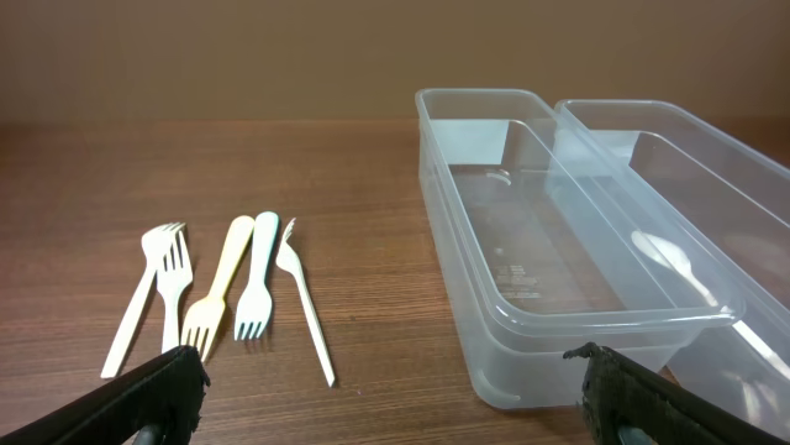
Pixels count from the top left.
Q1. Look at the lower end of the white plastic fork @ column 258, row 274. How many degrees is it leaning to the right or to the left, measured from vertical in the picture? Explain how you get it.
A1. Ends: lower column 249, row 340; upper column 267, row 211
Result: 8 degrees left

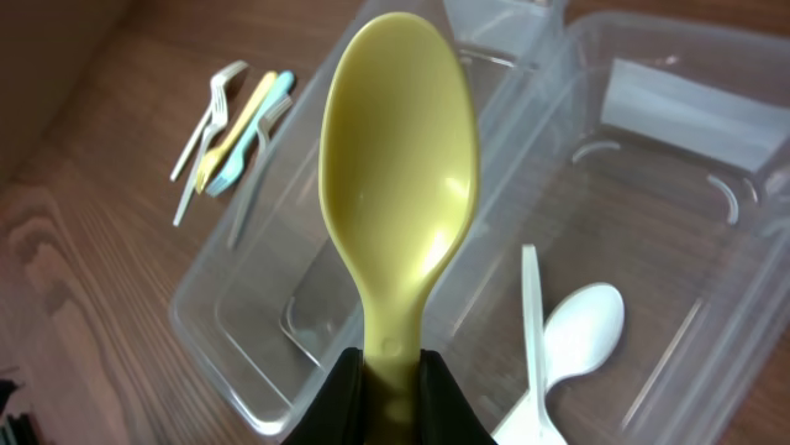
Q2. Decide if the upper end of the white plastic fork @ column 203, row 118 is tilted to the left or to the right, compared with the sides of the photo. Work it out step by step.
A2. Ends: upper column 235, row 56; lower column 172, row 181
Result: right

